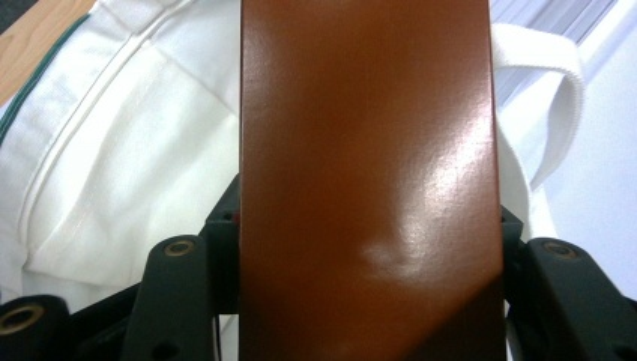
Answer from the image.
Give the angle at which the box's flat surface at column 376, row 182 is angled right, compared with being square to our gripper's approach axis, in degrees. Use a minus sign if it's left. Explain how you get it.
Normal (right, down, forward): [-0.01, -0.07, -1.00]
Fingers: [0.00, -0.30, 0.95]
Result: -1
